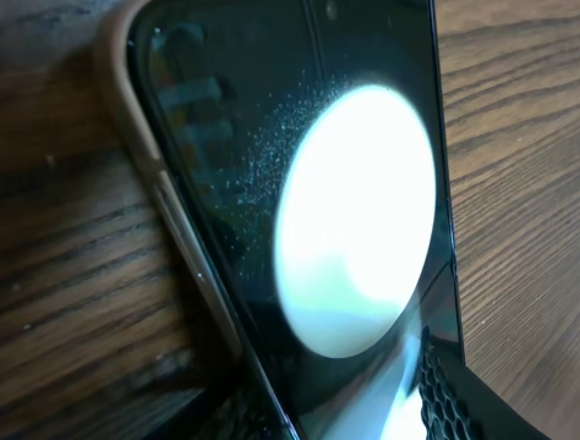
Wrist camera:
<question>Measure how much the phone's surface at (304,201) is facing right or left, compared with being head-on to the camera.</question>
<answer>Right by 31°</answer>
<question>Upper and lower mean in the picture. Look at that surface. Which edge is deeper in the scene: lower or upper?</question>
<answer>Lower</answer>
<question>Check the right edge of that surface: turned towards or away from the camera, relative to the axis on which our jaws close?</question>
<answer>Away</answer>
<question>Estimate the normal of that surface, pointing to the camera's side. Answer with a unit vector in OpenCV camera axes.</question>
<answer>(0.48, 0.20, -0.85)</answer>
